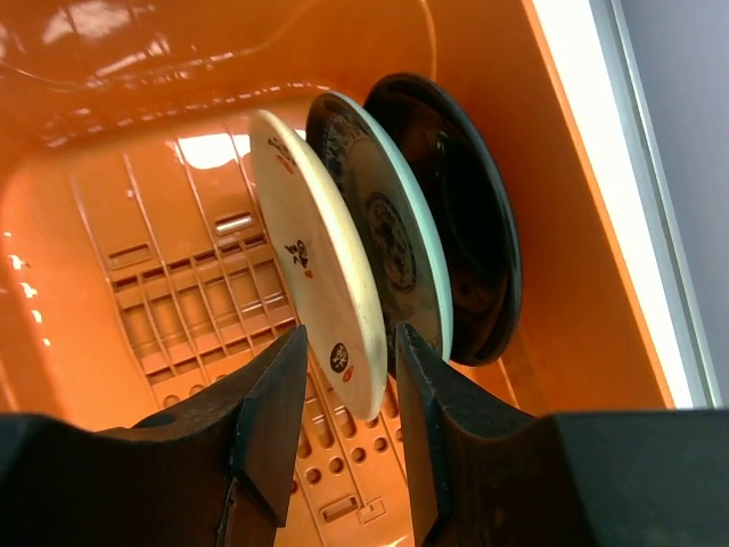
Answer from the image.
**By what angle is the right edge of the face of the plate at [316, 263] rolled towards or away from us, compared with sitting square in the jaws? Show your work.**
Normal (right, down, forward): [-0.89, 0.31, -0.34]
Line between the fingertips: [1.00, -0.01, -0.01]
Result: 62 degrees towards.

